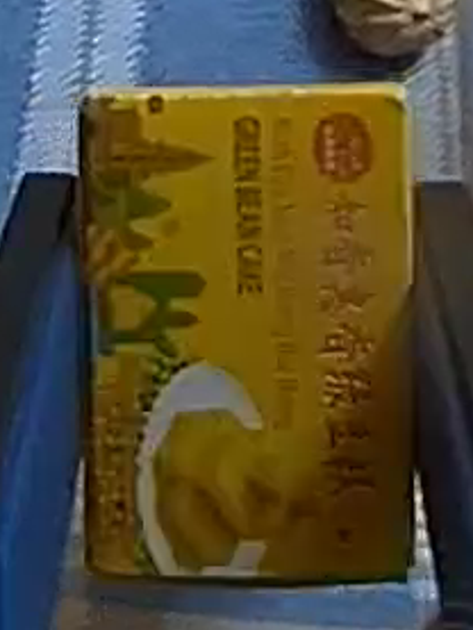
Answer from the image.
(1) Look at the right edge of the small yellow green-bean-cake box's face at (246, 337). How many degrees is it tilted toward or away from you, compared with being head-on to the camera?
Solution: 3 degrees toward
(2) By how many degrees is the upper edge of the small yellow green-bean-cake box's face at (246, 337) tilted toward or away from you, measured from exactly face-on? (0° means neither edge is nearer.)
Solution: 5 degrees toward
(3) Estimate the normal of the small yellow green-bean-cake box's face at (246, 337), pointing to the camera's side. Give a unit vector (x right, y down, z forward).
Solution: x=-0.05, y=0.06, z=-1.00
